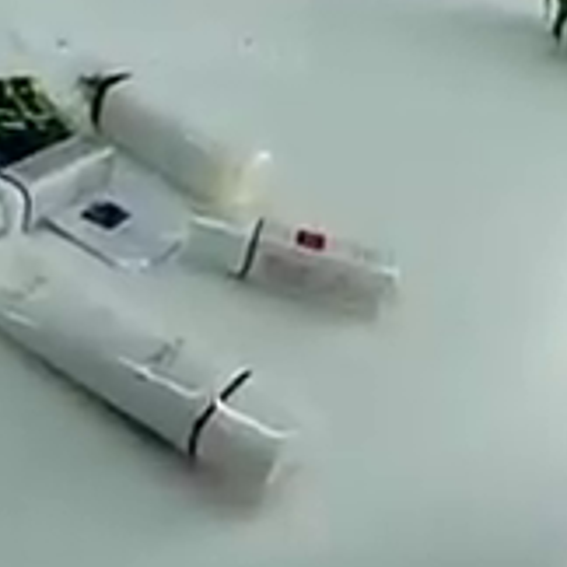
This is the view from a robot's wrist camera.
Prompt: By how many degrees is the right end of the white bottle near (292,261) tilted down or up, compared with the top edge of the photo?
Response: Down by 15 degrees.

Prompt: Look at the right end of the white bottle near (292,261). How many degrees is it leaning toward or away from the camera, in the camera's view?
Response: Away by 4 degrees.

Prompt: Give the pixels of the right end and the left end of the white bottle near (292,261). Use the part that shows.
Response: (395,288) and (189,232)

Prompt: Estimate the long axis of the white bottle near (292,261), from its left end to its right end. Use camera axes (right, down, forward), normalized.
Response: x=0.96, y=0.28, z=0.06

